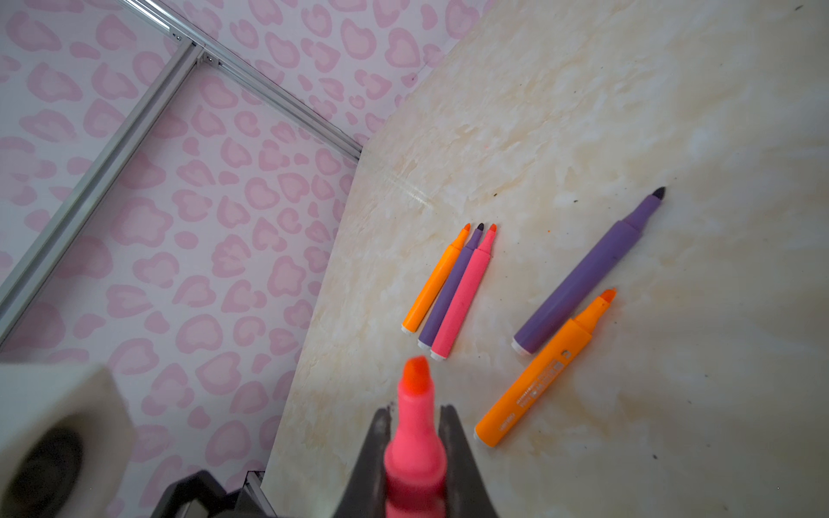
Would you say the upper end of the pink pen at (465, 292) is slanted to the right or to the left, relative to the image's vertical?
right
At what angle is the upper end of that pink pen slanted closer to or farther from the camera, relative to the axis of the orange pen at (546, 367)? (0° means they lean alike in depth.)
13 degrees farther
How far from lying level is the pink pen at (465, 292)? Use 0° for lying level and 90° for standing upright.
1 degree
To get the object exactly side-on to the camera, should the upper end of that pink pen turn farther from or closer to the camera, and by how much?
turn it 2 degrees closer to the camera
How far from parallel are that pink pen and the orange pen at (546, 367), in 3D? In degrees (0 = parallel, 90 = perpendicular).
18 degrees
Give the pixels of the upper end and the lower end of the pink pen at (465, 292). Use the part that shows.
(495, 225) and (435, 359)
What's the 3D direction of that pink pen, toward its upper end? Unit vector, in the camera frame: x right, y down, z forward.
[0.44, -0.90, 0.05]
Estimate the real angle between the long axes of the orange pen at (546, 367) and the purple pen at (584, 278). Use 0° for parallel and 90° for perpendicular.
3 degrees
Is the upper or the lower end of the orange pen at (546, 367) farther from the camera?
lower
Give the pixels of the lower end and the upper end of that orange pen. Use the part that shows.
(480, 442) and (614, 289)
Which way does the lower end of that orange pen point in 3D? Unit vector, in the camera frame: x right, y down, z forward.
[-0.56, 0.80, 0.22]
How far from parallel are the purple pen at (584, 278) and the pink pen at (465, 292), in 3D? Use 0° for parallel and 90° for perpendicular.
21 degrees
